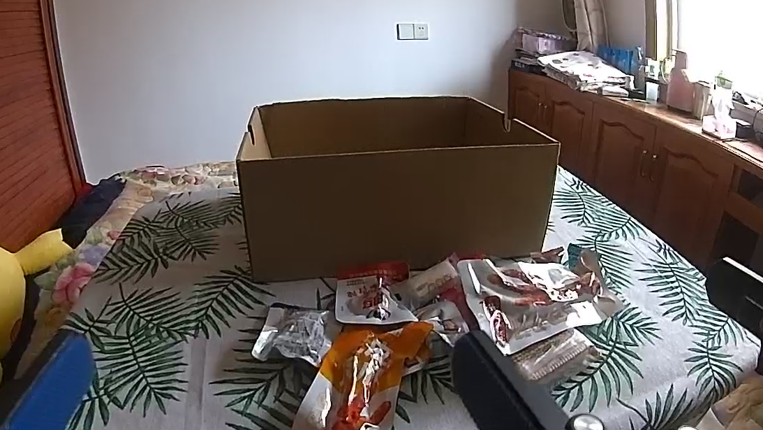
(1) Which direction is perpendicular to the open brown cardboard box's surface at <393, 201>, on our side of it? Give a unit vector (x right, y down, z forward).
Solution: (0.21, 0.47, -0.86)
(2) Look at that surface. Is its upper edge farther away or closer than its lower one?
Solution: Closer
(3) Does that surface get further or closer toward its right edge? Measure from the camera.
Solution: Further
